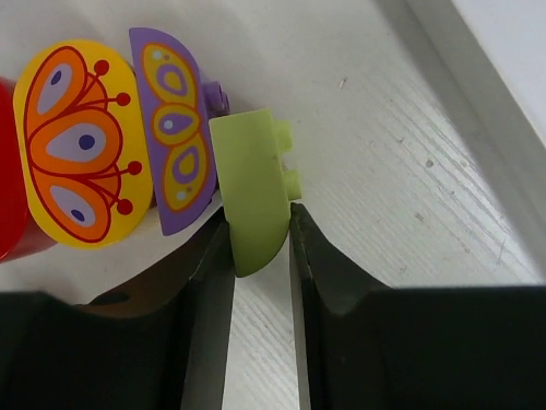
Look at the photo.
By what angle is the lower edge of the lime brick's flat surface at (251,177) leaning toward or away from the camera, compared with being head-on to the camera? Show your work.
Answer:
Normal (right, down, forward): [0.05, 0.11, -0.99]
Result: 2° away
